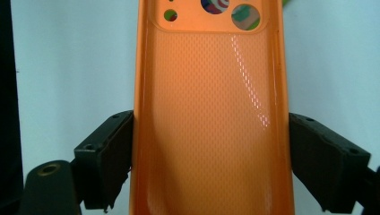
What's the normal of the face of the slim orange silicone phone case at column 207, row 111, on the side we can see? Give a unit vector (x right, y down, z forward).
[0.01, -0.17, -0.98]

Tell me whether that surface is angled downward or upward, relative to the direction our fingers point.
Up

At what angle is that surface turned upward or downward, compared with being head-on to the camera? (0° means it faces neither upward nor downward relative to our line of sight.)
Up by 9°

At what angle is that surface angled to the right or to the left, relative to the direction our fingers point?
0°

